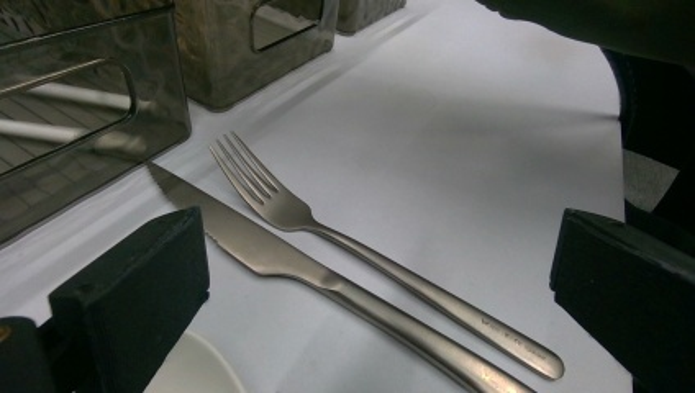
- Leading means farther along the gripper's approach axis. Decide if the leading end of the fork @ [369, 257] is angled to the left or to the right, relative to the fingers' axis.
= to the left
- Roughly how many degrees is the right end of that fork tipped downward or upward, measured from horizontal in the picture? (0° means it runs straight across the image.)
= 31 degrees downward
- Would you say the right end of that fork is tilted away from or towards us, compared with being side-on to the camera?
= towards us
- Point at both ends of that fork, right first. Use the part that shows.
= [563, 371] and [202, 157]
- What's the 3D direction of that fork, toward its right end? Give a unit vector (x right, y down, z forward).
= x=0.85, y=0.47, z=-0.25
